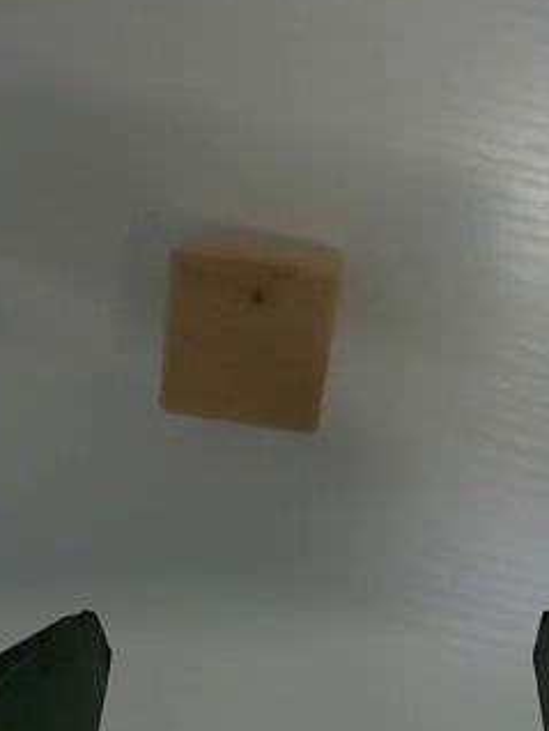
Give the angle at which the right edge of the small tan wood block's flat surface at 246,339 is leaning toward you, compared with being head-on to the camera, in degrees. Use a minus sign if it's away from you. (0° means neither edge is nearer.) 7
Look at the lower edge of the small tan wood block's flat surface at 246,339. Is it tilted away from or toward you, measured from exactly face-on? away from me
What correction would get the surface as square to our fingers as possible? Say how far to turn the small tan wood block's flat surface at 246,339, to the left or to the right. 0 deg
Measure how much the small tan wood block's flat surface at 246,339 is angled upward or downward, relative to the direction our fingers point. 24 deg upward
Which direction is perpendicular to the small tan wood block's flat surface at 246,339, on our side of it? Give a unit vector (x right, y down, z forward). [-0.09, 0.29, -0.95]
